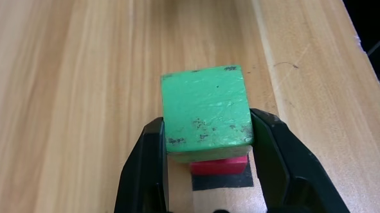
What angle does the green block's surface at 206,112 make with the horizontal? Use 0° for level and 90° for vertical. 8°
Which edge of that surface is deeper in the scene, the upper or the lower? upper
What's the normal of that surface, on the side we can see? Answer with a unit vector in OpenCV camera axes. [-0.05, -0.31, -0.95]
